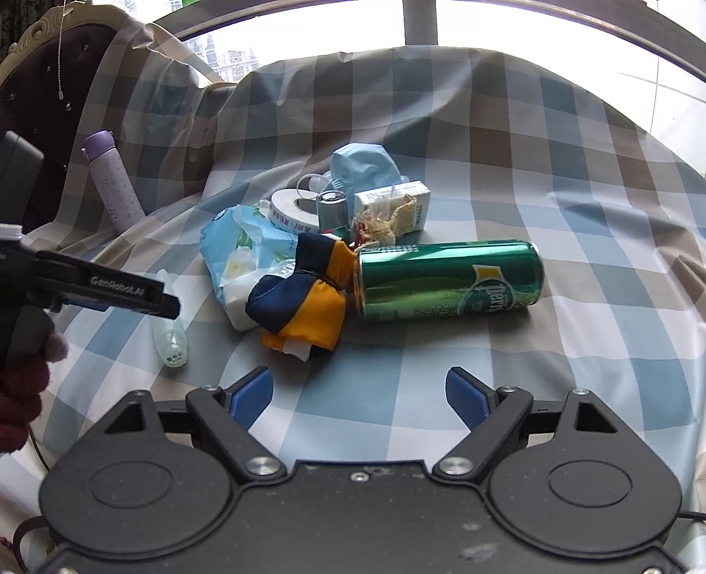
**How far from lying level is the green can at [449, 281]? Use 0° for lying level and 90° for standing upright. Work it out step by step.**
Ends: right [543, 270]; left [354, 291]
Axis, left to right (right, down, forward): x=0.99, y=-0.11, z=-0.06
Up: x=-0.10, y=-0.76, z=-0.64
Result: 1°

